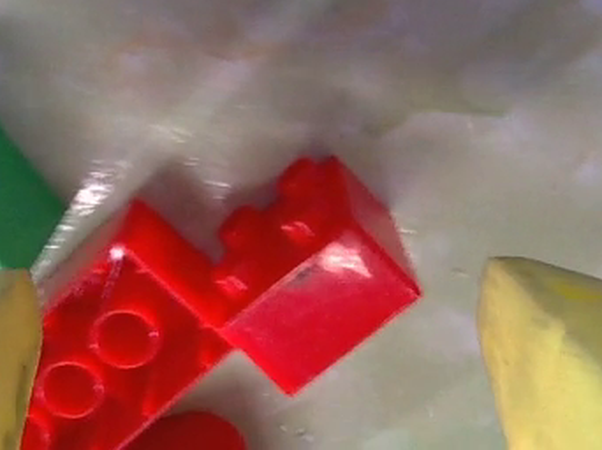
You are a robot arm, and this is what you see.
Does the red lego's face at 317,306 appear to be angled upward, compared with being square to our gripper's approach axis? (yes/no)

Yes

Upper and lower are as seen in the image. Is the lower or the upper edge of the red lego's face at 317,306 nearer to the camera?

Upper

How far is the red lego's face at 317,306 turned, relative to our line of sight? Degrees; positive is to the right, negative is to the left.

5

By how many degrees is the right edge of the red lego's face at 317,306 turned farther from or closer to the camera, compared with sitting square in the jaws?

0°

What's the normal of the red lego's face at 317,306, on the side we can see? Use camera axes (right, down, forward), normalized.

x=0.06, y=0.48, z=-0.88

